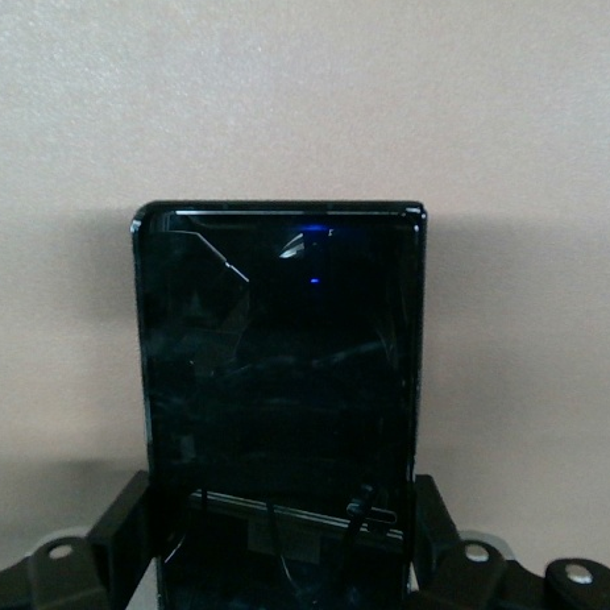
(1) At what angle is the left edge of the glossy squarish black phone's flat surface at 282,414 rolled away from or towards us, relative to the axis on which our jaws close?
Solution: 1 degree away
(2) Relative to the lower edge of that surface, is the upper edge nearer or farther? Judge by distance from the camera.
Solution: nearer
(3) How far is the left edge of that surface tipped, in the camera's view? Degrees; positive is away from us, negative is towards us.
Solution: 5
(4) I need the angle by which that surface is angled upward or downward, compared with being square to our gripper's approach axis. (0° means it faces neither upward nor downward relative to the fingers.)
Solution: 6 degrees down
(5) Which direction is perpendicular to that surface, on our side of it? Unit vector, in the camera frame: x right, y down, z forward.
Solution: (-0.05, 0.20, -0.98)
